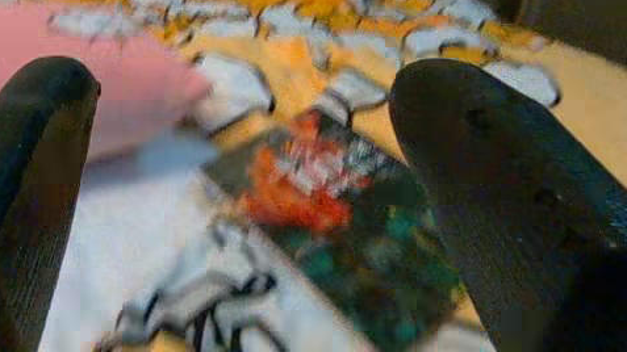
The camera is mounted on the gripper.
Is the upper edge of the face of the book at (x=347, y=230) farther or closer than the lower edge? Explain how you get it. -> Normal (right, down, forward): (0.06, -0.71, -0.70)
Result: farther
